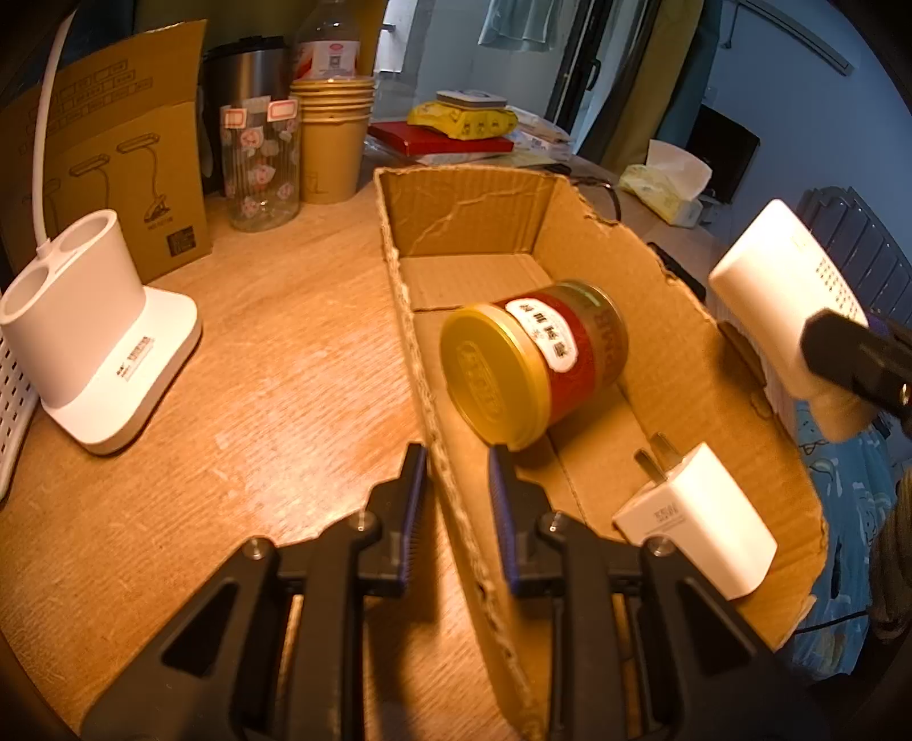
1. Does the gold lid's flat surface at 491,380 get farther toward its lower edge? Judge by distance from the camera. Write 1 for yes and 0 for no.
1
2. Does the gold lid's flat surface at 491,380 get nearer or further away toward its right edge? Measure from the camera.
Nearer.
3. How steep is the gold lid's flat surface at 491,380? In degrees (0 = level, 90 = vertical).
89°.
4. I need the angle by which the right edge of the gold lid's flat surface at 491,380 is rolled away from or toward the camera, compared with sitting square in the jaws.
52° toward.
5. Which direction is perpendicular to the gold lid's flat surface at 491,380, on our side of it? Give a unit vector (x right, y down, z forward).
[-0.78, 0.34, -0.52]
